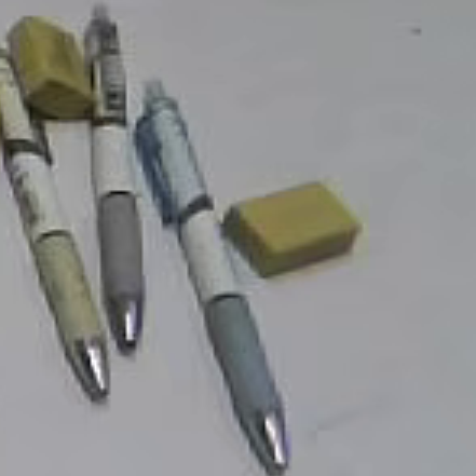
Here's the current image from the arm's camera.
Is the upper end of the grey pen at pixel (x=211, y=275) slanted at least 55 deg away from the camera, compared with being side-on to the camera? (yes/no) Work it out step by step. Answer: Ends: upper (x=143, y=85); lower (x=283, y=473)
Axis, lower to upper (right, down, forward): [-0.26, -0.74, 0.63]
Result: No.
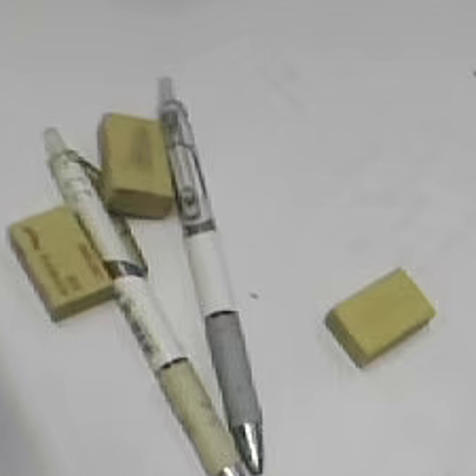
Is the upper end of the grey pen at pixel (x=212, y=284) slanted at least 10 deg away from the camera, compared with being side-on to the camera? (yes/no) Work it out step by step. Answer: Ends: upper (x=165, y=79); lower (x=256, y=473)
Axis, lower to upper (right, down, forward): [-0.20, -0.85, 0.48]
Result: Yes.
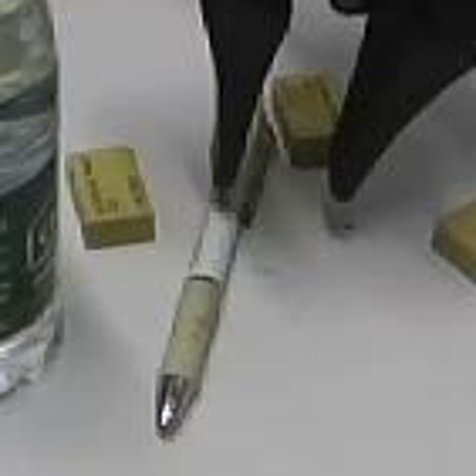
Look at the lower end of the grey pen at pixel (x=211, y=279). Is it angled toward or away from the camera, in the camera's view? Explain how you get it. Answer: Ends: lower (x=157, y=435); upper (x=265, y=121)
Axis, upper to lower (right, down, forward): [-0.23, 0.68, -0.70]
Result: Toward.
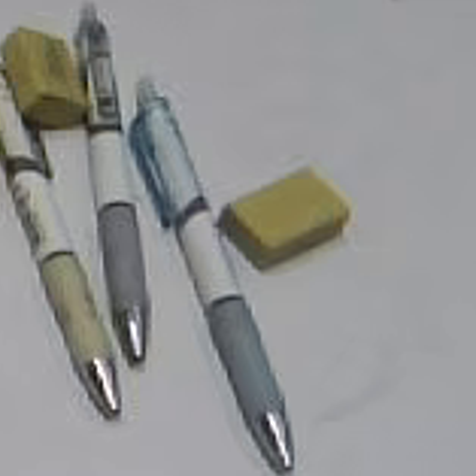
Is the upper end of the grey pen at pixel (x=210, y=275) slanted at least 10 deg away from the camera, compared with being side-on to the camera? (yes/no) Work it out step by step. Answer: Ends: upper (x=136, y=82); lower (x=288, y=472)
Axis, lower to upper (right, down, forward): [-0.31, -0.78, 0.55]
Result: Yes.
